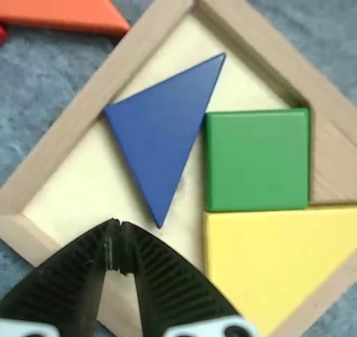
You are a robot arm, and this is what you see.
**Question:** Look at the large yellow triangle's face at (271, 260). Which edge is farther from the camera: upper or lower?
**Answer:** Lower

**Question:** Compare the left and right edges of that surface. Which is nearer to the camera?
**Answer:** Left

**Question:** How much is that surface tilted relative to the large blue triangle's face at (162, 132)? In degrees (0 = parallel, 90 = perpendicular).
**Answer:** 1°

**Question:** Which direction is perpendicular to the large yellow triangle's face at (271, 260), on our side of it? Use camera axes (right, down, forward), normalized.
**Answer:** [0.09, 0.09, -0.99]

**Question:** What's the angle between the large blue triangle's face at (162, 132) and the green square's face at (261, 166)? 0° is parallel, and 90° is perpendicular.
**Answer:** 1°

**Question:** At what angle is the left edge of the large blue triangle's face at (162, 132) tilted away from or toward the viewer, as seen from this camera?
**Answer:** Toward by 3°

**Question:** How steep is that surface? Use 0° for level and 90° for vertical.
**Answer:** 2°

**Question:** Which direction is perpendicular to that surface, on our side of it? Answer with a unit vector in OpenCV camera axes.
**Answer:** [0.10, 0.08, -0.99]

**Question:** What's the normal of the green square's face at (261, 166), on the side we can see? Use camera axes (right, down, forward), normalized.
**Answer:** [0.11, 0.08, -0.99]

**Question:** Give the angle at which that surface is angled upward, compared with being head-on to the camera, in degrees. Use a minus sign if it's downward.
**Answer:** -4

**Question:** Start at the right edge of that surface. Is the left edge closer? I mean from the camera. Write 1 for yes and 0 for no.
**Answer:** 1

